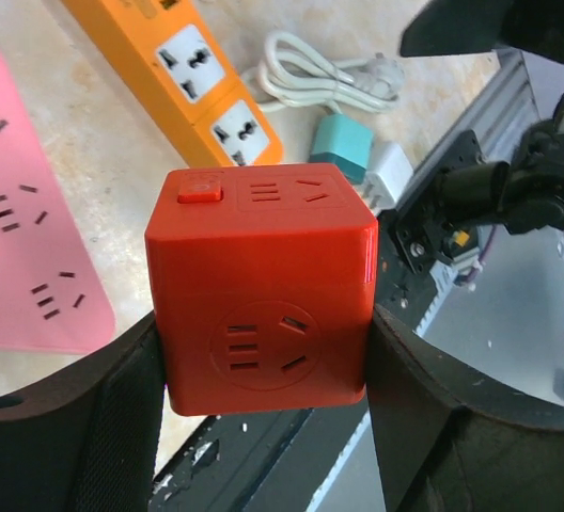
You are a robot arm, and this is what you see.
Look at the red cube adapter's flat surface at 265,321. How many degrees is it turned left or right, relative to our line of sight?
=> 4° right
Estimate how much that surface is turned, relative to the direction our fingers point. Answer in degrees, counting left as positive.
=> -4
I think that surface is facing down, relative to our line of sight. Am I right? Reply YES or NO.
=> YES
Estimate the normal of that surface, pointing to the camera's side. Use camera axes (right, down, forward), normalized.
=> [0.09, 0.43, -0.90]
